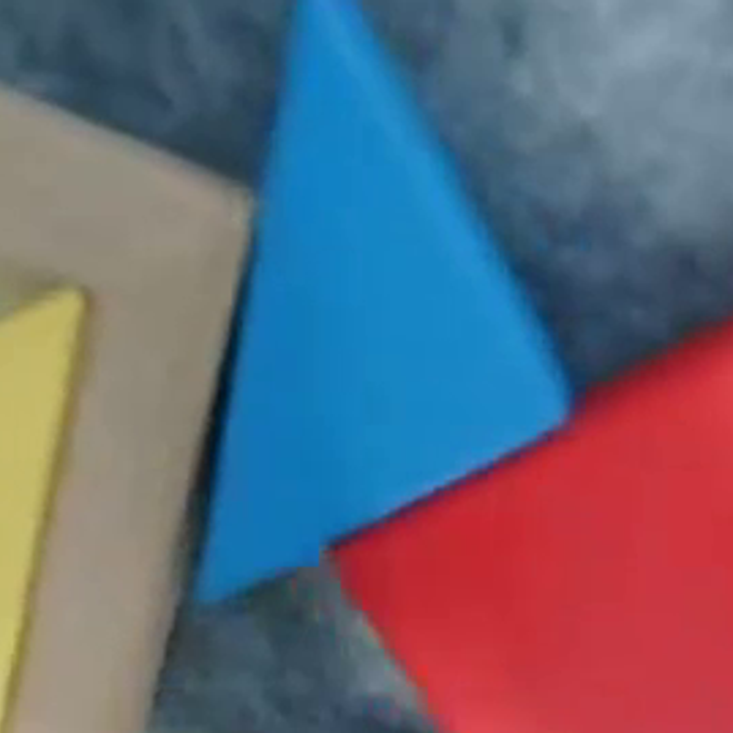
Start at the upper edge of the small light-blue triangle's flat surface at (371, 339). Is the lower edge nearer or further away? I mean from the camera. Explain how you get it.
Normal (right, down, forward): (-0.26, 0.31, -0.92)
Result: Further away.
